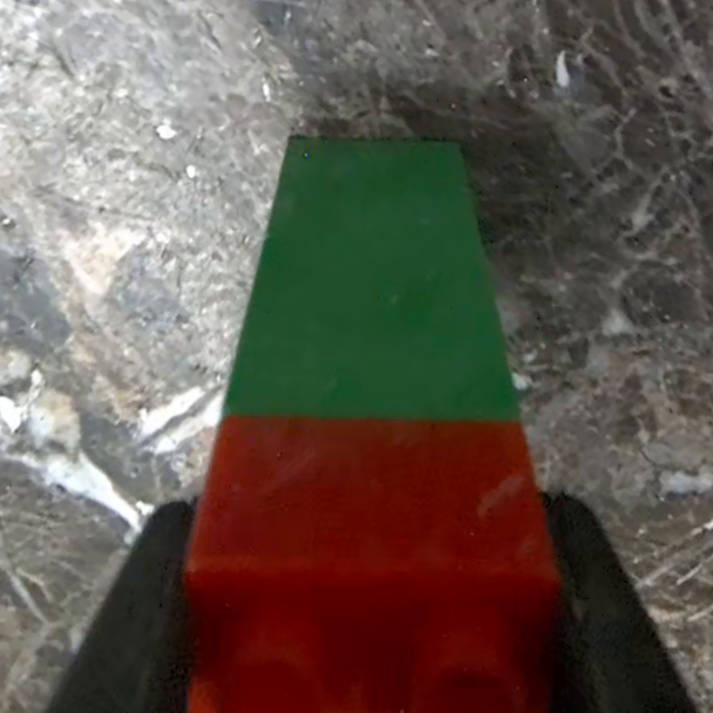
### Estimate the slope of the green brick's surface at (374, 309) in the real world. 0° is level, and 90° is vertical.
90 deg

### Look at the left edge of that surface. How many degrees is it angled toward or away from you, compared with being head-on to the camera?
toward me by 3 deg

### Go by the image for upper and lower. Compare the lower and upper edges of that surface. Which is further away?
the upper edge

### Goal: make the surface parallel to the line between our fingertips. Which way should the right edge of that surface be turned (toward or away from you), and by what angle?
turn it toward me by 1 deg

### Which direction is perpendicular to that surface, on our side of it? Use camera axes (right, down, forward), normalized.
x=0.02, y=-0.84, z=-0.54

